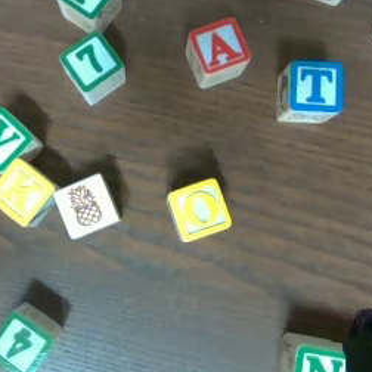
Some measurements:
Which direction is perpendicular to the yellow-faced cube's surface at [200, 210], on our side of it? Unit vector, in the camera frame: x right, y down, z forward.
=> x=0.07, y=-0.06, z=-1.00
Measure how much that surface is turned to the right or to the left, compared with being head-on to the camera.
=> 6° right
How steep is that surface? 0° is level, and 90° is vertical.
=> 2°
